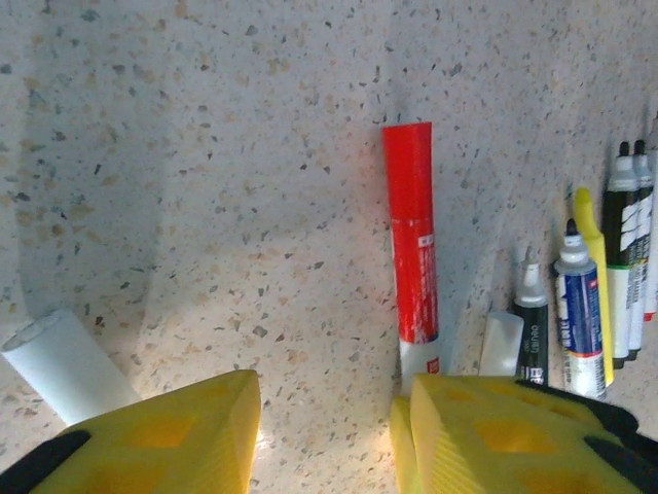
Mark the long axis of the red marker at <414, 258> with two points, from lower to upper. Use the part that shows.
<424, 394> and <403, 125>
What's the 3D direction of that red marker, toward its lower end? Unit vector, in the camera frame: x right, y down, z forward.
(0.12, 0.97, 0.21)
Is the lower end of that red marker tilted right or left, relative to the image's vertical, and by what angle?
4 degrees right
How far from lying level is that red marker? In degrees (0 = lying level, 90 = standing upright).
2 degrees
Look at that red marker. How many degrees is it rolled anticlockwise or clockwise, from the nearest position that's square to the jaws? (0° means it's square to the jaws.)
7 degrees anticlockwise
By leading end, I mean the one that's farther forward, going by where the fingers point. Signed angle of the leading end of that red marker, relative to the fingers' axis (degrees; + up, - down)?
75
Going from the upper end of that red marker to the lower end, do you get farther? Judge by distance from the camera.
Yes
